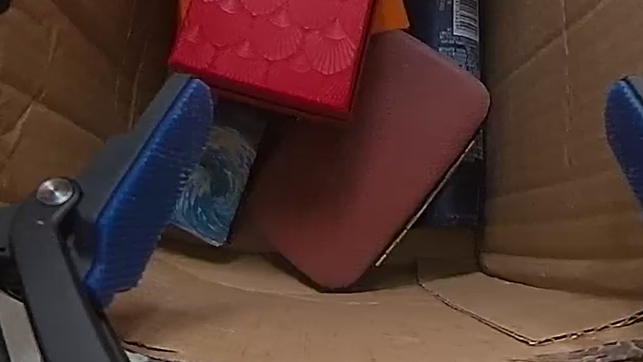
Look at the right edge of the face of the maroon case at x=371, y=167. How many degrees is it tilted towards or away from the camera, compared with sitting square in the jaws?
8° towards the camera
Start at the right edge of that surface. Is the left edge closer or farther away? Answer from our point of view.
farther away
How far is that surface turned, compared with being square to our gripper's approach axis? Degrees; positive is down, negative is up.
-43
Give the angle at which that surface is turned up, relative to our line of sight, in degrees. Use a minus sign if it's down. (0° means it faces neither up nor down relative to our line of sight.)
4
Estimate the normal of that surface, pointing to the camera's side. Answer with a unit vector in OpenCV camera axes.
[-0.28, -0.05, -0.96]
